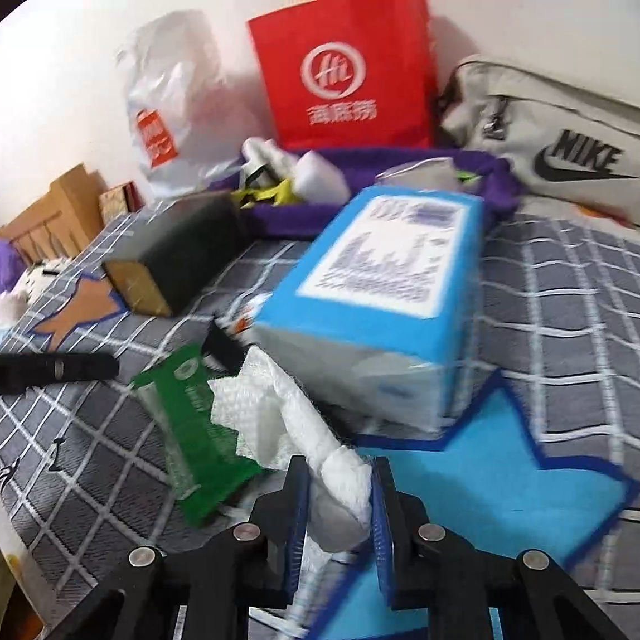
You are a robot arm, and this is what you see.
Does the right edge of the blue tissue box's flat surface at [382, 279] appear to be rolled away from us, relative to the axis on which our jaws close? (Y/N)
N
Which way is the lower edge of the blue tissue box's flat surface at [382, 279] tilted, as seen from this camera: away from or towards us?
Towards.
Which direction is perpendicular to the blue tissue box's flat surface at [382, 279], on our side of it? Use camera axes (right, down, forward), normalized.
(-0.20, -0.71, -0.68)
